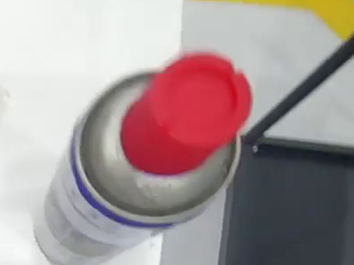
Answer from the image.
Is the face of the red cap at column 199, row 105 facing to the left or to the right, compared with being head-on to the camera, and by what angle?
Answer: right by 21 degrees
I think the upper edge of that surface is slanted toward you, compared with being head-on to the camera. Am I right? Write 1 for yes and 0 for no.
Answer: 0
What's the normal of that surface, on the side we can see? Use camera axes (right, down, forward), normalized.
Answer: x=0.30, y=-0.33, z=-0.90
